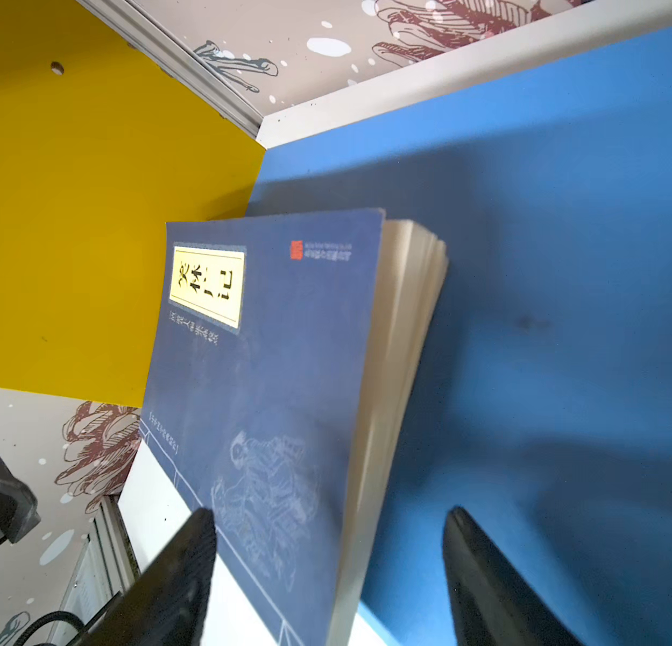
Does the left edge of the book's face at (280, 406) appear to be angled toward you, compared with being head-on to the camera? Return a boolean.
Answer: False
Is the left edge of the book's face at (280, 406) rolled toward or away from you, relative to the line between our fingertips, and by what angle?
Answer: 48 degrees away.
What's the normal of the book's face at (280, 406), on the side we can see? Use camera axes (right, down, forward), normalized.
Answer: [-0.73, -0.10, -0.68]
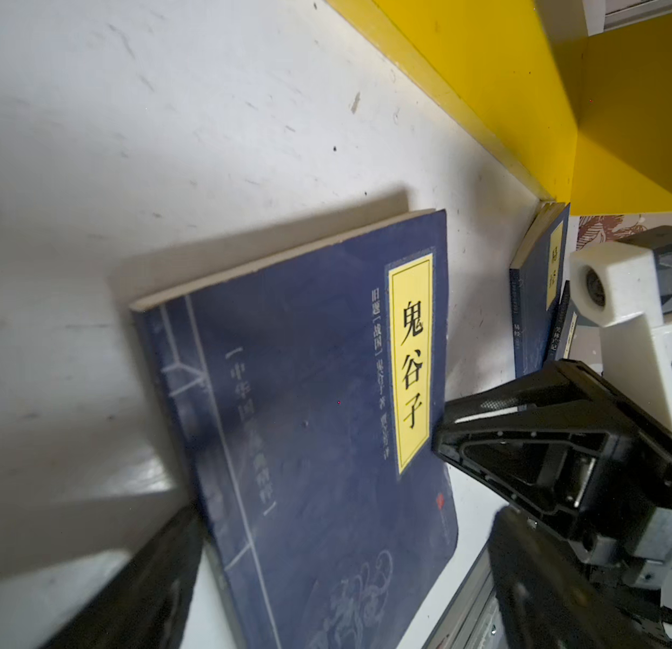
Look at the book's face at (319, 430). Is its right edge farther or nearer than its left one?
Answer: Farther.
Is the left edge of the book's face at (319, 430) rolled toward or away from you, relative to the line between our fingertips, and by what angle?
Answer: 48 degrees toward.
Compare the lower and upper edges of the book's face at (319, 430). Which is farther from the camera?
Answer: Lower.
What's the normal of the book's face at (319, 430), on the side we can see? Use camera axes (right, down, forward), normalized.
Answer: [0.74, 0.16, -0.65]
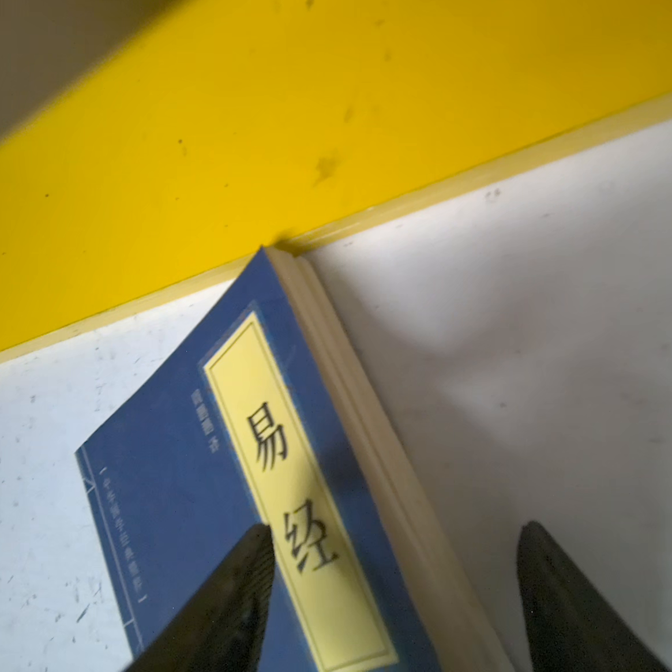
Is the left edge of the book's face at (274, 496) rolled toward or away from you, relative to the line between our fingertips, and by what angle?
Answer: 29 degrees away.
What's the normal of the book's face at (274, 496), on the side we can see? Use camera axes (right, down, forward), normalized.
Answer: [-0.60, 0.00, -0.80]
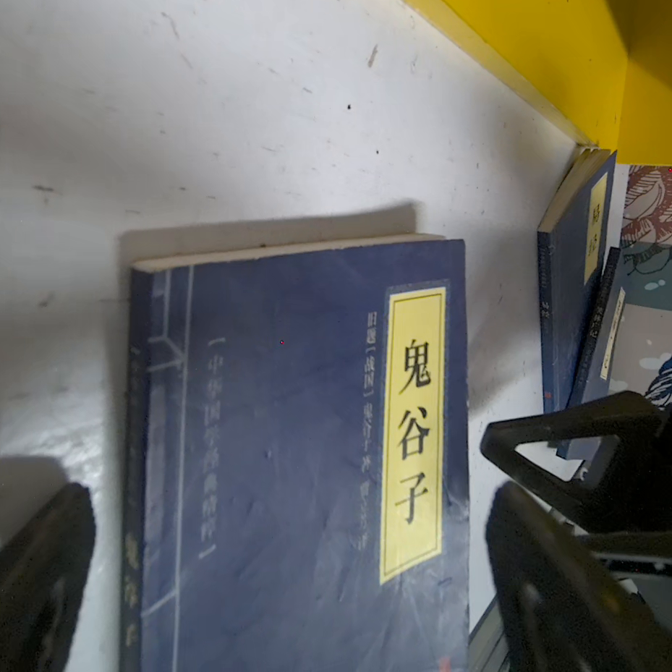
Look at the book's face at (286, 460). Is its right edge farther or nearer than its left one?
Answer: Farther.
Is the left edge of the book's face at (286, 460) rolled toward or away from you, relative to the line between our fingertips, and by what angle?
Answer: 42 degrees toward.
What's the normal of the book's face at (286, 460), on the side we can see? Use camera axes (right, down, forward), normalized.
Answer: [0.74, 0.23, -0.63]
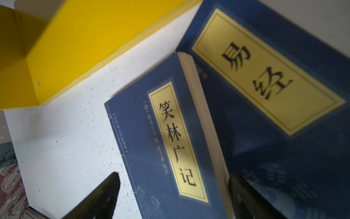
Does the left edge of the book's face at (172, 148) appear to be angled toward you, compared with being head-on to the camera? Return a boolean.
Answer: False
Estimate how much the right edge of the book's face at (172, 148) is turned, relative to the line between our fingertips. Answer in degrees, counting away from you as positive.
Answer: -36
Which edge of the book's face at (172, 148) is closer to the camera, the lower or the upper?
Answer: Upper.
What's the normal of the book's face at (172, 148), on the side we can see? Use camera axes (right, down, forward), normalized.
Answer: [-0.57, 0.19, -0.80]
